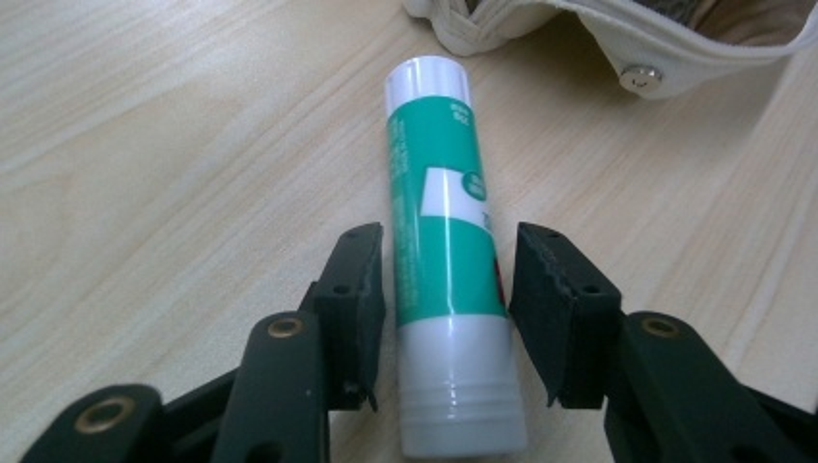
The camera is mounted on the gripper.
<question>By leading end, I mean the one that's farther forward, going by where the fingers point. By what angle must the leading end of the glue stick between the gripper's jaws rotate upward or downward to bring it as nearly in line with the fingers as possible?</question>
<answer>Turn it 51° down</answer>
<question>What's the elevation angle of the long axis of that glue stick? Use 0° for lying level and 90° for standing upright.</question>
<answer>1°</answer>
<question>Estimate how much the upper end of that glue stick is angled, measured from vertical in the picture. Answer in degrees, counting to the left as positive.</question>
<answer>6</answer>
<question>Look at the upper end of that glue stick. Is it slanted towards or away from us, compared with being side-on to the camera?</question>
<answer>Away</answer>
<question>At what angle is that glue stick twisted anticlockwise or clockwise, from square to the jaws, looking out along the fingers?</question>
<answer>5° anticlockwise</answer>
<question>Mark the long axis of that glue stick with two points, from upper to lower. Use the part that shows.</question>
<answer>(423, 57) and (462, 456)</answer>
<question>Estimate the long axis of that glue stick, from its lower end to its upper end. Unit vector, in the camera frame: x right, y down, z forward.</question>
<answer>[-0.06, -0.93, 0.37]</answer>
